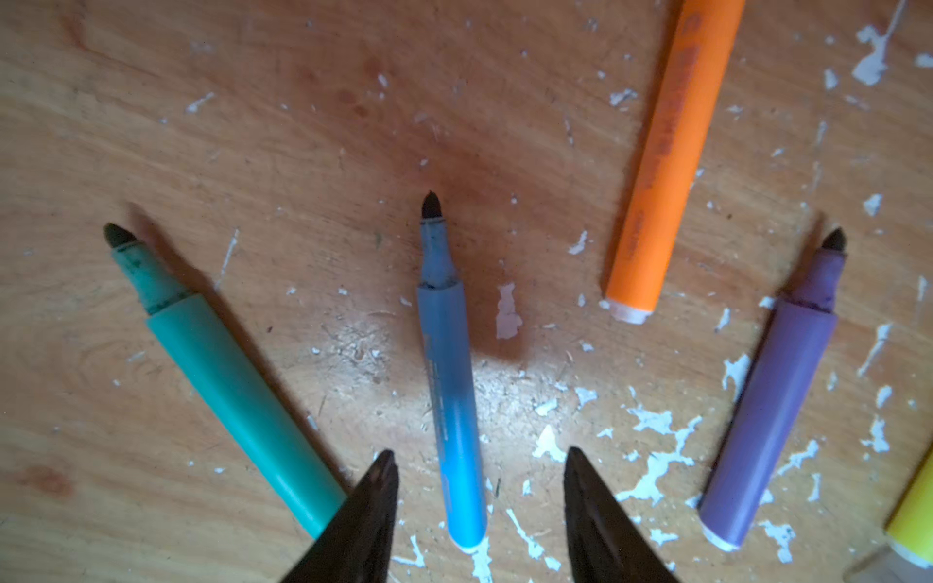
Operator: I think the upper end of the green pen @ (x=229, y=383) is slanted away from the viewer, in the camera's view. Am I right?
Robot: no
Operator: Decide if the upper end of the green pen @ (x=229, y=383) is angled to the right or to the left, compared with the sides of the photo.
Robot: left
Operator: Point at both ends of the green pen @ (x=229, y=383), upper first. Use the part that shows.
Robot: (x=110, y=223) and (x=332, y=521)
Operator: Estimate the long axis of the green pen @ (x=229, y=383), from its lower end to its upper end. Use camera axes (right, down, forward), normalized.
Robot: (-0.46, -0.85, -0.25)
